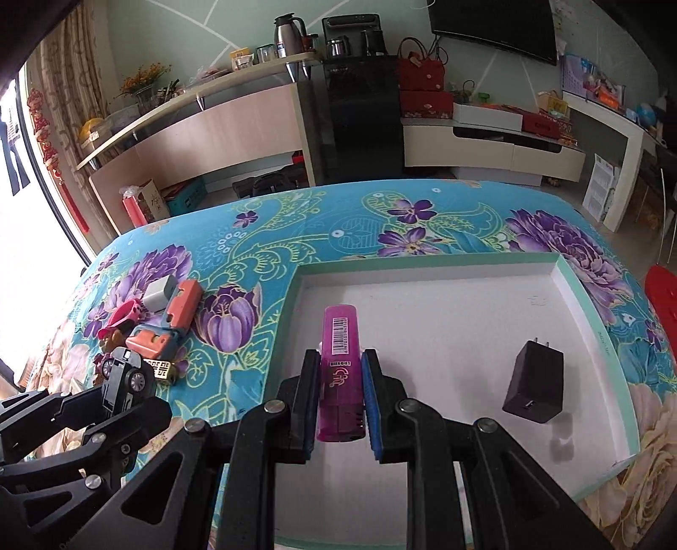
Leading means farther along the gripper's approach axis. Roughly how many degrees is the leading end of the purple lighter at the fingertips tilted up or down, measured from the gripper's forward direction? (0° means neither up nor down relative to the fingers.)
29° up

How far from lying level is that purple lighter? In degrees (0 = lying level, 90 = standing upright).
4°

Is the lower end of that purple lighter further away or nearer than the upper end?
nearer

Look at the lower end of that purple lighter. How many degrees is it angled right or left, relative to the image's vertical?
1° right

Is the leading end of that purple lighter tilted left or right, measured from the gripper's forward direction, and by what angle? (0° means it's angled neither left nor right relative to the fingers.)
0°

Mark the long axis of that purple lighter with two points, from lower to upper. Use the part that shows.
(341,441) and (340,304)

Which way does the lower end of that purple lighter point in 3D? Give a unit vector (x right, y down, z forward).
(0.01, 0.65, -0.76)

